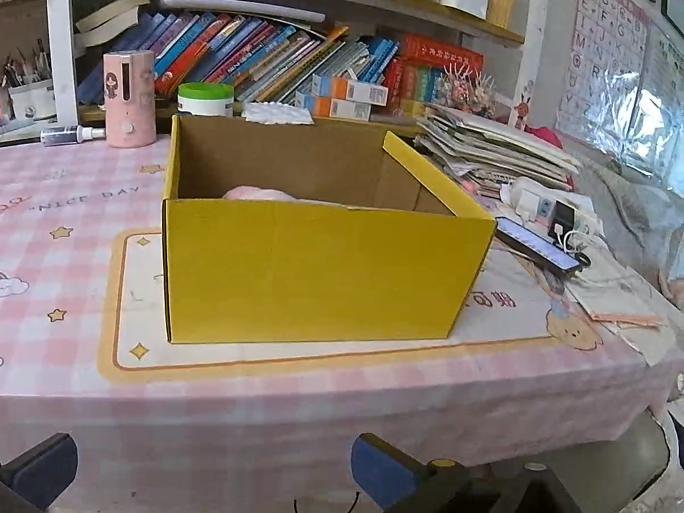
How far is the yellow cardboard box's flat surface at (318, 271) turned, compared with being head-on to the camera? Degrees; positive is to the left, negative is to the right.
-18
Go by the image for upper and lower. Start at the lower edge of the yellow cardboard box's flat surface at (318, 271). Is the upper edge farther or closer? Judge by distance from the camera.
closer
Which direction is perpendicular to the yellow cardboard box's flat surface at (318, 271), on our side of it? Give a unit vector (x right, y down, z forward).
(0.29, 0.55, -0.78)
